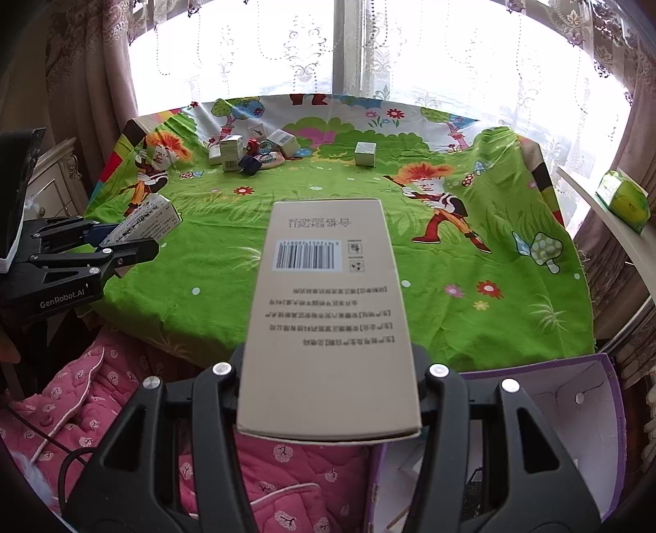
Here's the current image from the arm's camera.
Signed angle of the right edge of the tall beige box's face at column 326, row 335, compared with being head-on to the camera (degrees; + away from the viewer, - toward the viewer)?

-2

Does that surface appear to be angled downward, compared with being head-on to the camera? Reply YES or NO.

NO

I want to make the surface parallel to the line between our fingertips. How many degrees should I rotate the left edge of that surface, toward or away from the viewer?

turn it toward the viewer by 1 deg

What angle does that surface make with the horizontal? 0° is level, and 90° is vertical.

10 deg

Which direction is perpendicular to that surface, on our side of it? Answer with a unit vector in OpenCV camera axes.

(-0.03, -0.59, -0.81)

